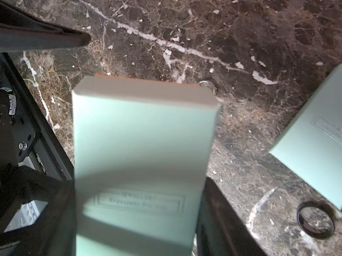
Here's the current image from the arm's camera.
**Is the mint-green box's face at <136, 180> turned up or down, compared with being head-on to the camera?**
down

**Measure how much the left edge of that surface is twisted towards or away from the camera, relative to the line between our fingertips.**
4° away

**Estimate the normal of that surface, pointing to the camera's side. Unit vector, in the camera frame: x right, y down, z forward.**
x=0.07, y=0.49, z=-0.87

